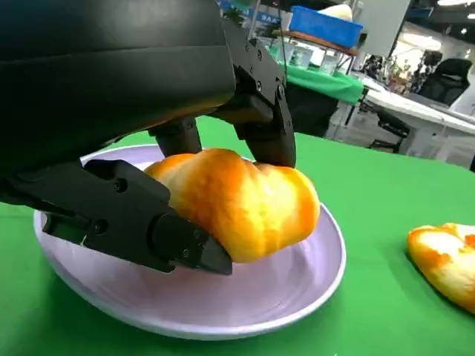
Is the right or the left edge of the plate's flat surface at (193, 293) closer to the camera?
The left edge
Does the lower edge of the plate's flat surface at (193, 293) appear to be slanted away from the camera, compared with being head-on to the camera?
Nope
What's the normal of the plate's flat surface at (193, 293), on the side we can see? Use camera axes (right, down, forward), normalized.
x=0.23, y=-0.87, z=-0.44
